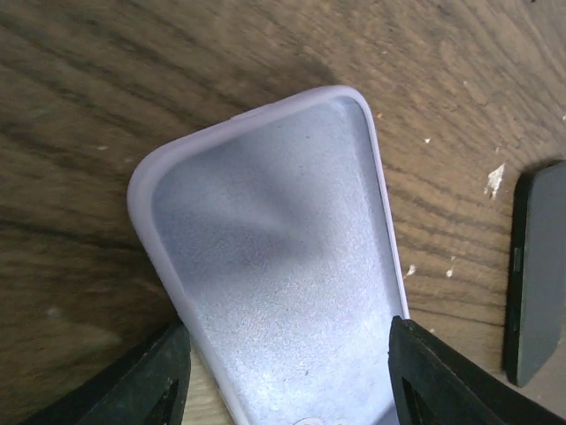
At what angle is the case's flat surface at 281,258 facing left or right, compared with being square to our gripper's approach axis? 34 degrees right
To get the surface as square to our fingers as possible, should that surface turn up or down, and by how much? turn it 12 degrees down
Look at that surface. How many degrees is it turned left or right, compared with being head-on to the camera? 34 degrees right
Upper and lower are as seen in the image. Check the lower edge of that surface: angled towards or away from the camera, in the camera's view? away
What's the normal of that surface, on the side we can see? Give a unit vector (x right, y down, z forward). [0.54, 0.17, -0.82]
